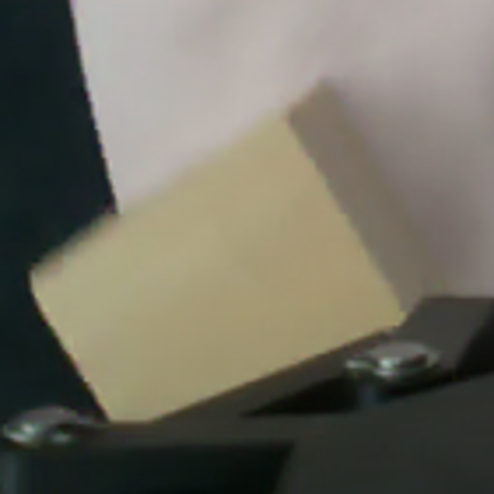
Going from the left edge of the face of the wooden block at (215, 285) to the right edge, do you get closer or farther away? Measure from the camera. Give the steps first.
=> Normal (right, down, forward): [-0.19, 0.18, -0.97]
Result: Closer
